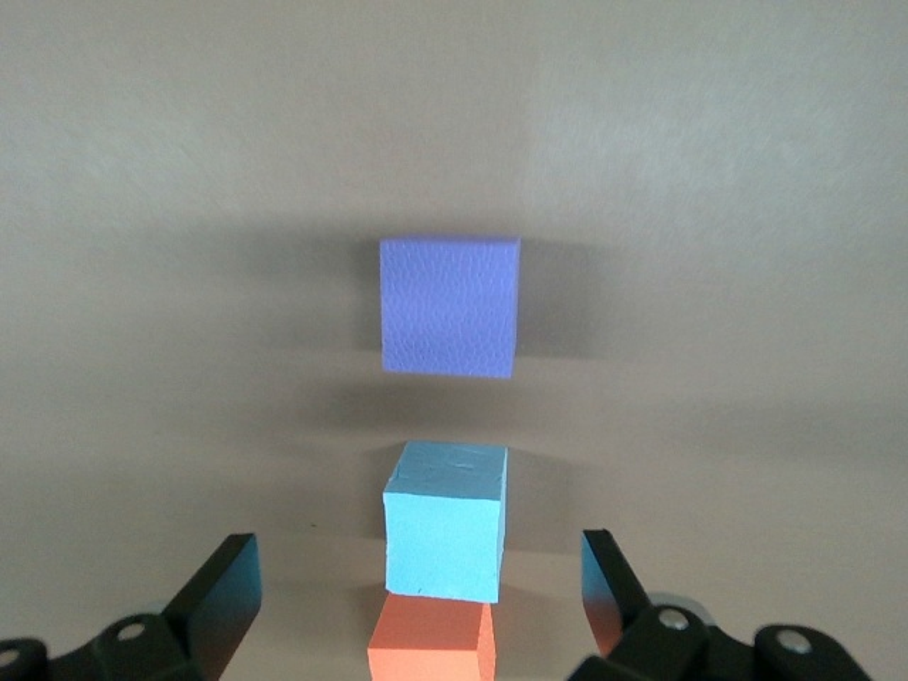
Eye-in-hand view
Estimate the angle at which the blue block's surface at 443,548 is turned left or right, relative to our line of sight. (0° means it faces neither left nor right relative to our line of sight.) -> left by 12 degrees
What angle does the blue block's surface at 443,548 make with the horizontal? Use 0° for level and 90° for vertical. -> 2 degrees
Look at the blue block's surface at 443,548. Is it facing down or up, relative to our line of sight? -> down
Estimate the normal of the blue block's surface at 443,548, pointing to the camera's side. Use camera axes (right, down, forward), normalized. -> x=-0.16, y=0.22, z=-0.96
